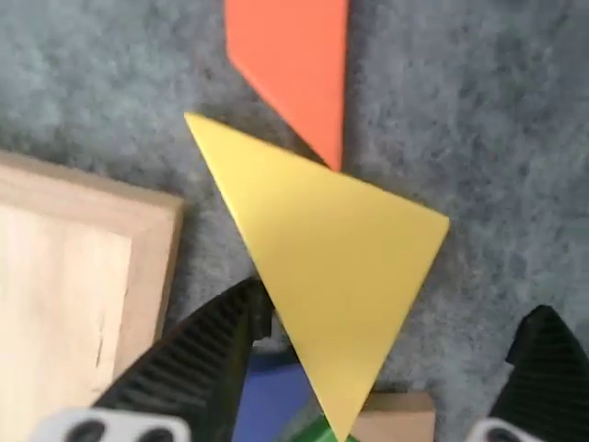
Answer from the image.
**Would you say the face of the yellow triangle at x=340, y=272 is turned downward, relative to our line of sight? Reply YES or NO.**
YES

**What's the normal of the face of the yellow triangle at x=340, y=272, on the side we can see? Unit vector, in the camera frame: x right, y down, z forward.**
x=-0.02, y=0.25, z=-0.97

